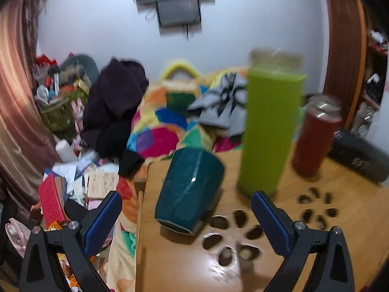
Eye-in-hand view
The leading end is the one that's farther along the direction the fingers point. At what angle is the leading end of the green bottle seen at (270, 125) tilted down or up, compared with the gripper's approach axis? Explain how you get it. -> Ends: lower (253, 198); upper (275, 50)
Axis, upper to lower (right, down, forward): x=0.11, y=0.80, z=0.59
Fingers: x=-0.06, y=-0.25, z=0.97
Result: down by 69 degrees
